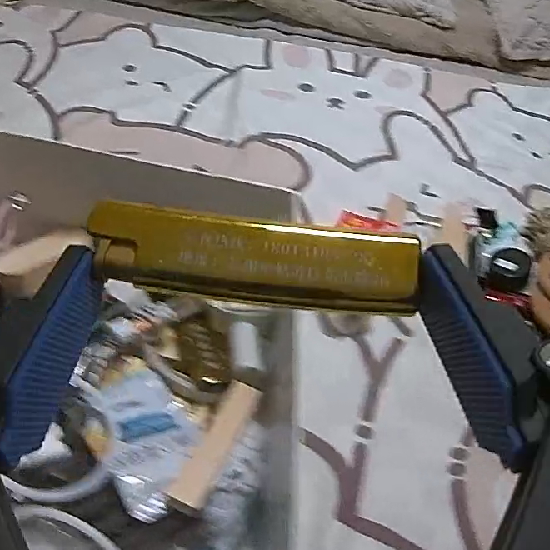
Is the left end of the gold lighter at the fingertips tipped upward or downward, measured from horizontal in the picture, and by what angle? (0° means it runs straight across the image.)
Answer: Upward by 8 degrees
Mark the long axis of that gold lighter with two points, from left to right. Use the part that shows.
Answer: <85, 234> and <419, 282>
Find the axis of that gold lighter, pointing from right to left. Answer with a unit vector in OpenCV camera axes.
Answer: [-0.99, -0.14, -0.03]
